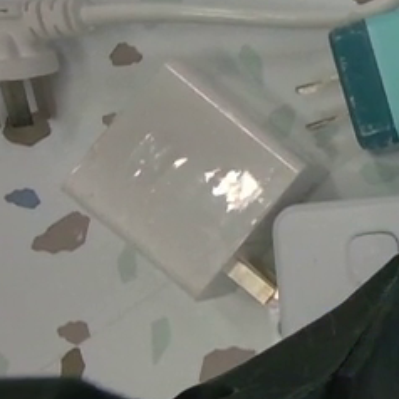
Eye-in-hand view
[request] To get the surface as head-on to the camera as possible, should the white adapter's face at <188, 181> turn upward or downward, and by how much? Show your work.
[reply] Normal (right, down, forward): x=-0.41, y=-0.03, z=-0.91
Result: Turn it down by 3 degrees.
